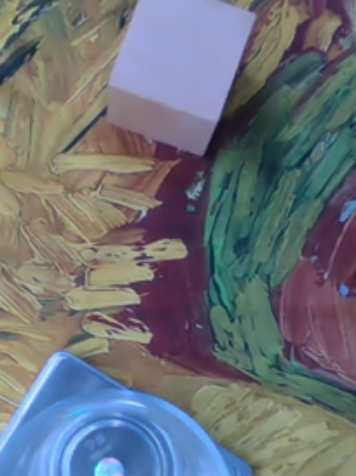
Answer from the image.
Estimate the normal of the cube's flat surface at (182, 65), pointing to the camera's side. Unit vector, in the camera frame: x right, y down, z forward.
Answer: [0.09, -0.16, -0.98]
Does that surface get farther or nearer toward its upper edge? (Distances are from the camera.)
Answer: Farther.
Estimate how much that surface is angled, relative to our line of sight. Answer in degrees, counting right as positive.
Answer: 5
